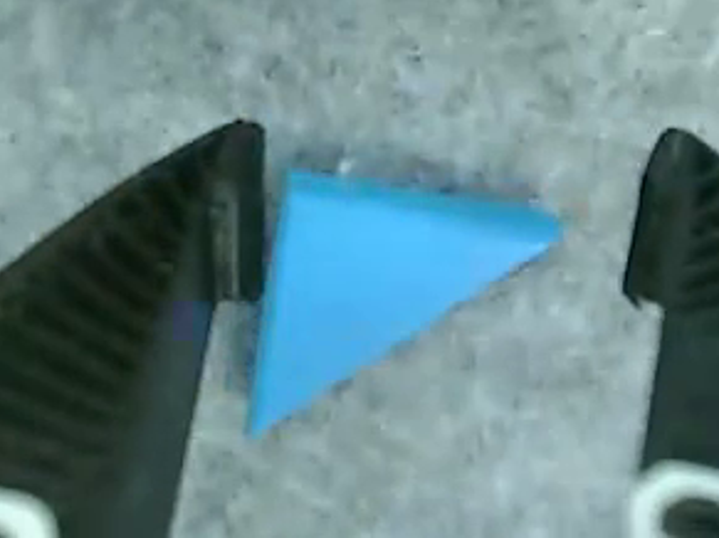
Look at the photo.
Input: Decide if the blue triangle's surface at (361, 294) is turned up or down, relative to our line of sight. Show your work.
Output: Normal (right, down, forward): (0.00, 0.46, -0.89)
Result: down
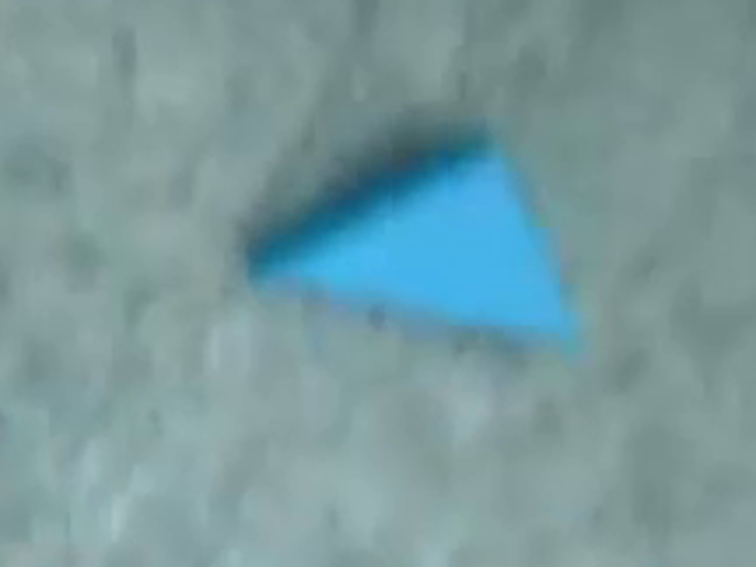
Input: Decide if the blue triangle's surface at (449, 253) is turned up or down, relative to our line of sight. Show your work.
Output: Normal (right, down, forward): (0.38, 0.37, -0.85)
Result: down
